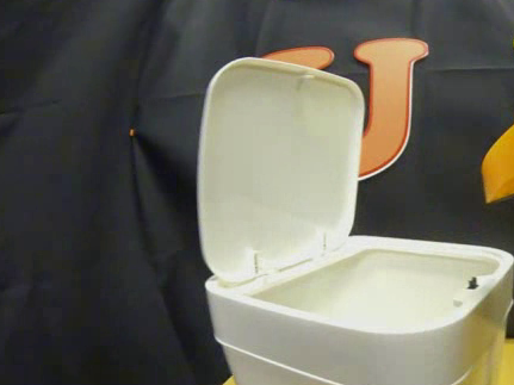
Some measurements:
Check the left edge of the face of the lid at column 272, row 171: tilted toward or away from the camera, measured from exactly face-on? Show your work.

Normal (right, down, forward): [0.67, 0.04, -0.74]
Result: toward the camera

